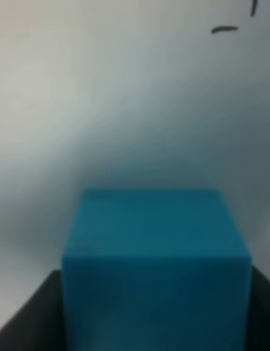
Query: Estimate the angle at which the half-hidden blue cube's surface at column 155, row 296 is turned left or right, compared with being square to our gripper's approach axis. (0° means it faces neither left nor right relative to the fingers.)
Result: right by 1°
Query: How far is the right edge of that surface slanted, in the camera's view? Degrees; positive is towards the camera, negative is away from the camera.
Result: -6
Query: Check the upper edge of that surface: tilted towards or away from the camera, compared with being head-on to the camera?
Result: towards
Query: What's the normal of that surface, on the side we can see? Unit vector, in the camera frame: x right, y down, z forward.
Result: (0.06, 0.26, -0.97)
